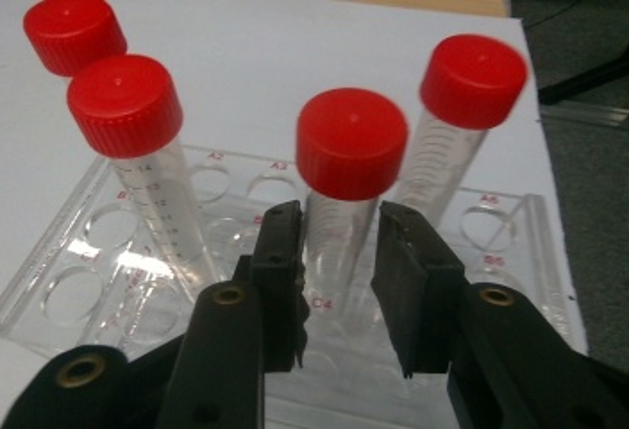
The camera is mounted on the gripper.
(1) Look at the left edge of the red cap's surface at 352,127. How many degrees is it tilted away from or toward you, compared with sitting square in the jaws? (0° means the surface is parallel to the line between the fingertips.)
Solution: away by 1 degree
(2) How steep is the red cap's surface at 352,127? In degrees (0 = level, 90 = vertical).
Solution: 2 degrees
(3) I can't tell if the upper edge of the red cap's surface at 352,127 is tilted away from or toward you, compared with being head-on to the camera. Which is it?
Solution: away
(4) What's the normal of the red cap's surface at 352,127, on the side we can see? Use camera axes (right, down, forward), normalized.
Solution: [0.02, -0.53, -0.85]
